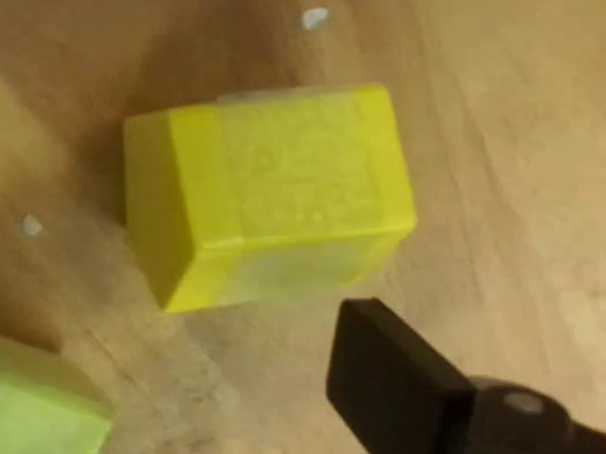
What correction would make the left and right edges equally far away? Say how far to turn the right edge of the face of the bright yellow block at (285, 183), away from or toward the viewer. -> turn it 24° toward the viewer
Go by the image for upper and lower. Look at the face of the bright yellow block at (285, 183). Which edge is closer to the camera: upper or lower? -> the lower edge
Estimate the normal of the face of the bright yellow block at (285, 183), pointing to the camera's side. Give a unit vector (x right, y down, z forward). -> [0.41, -0.26, -0.87]
